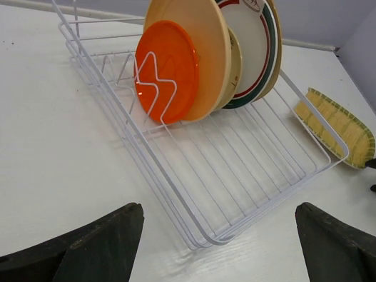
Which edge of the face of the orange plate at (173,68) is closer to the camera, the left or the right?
Right
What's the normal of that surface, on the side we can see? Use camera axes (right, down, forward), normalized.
[-0.70, 0.11, -0.71]
